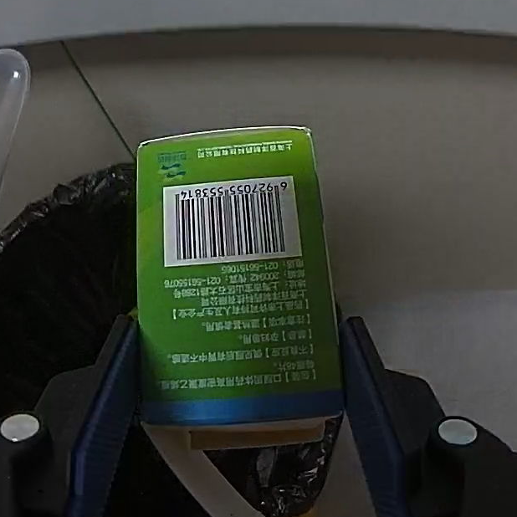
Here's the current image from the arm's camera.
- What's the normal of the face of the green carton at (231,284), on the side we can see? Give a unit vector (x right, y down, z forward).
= [-0.04, -0.28, -0.96]
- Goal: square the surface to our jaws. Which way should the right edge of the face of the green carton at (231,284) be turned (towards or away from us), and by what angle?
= Turn it away from us by 4 deg.
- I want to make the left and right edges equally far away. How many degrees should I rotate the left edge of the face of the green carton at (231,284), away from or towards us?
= Turn it towards us by 5 deg.
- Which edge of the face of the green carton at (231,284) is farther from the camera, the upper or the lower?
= Upper.
